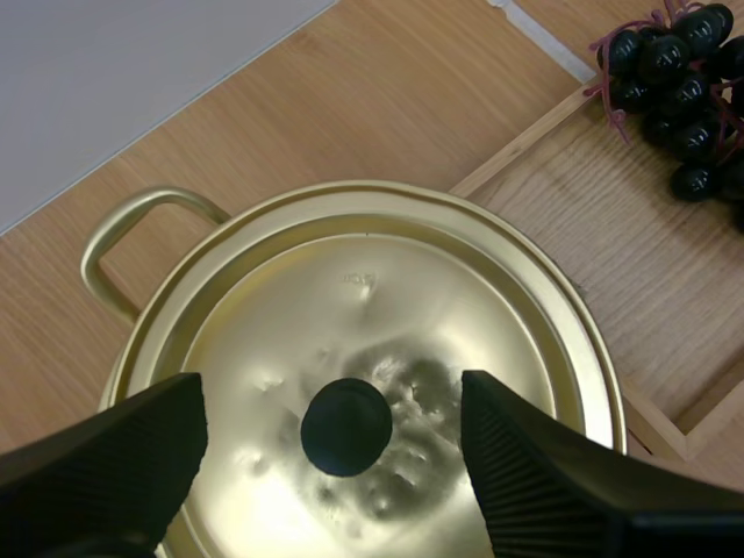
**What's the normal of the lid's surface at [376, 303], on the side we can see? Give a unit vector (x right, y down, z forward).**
x=-0.09, y=-0.27, z=-0.96

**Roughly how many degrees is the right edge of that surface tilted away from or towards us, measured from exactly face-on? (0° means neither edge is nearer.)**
towards by 5 degrees

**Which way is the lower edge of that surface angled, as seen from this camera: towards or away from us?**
towards

